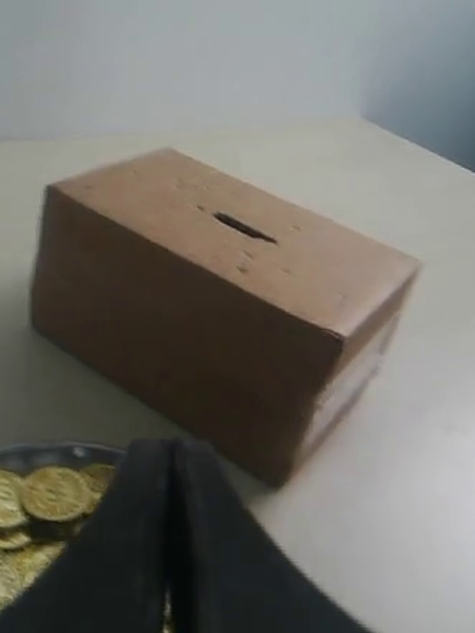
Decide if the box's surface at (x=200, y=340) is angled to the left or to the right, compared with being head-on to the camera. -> to the left
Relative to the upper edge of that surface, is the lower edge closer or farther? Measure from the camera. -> farther
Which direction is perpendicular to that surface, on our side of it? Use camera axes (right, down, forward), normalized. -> (-0.49, 0.36, -0.79)
